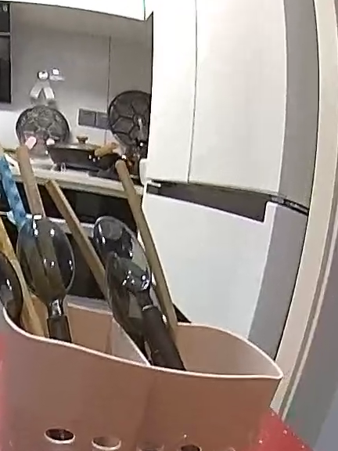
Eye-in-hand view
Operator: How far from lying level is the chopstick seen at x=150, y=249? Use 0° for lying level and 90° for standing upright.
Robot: 55°
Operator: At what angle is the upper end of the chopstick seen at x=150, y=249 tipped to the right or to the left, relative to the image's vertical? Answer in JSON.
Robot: {"direction": "left", "degrees": 18}
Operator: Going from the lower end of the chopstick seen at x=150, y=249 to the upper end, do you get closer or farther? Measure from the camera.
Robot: farther
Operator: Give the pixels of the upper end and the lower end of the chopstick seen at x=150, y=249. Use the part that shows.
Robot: x=117, y=159 and x=176, y=342
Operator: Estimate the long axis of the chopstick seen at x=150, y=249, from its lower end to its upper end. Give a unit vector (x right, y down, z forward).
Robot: (-0.27, -0.90, 0.33)
